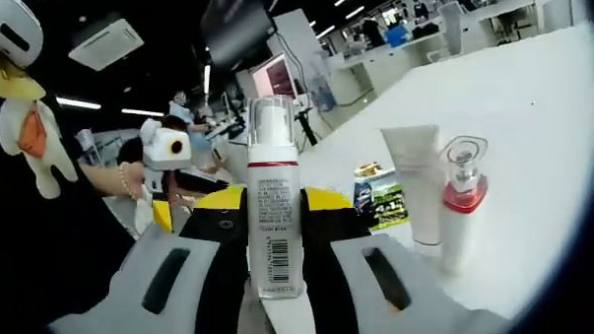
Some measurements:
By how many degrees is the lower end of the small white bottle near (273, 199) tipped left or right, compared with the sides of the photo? right by 3°
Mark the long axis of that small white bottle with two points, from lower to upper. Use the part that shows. (280, 298) and (268, 97)
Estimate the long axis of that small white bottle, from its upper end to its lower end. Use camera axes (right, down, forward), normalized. [0.08, 0.99, -0.09]
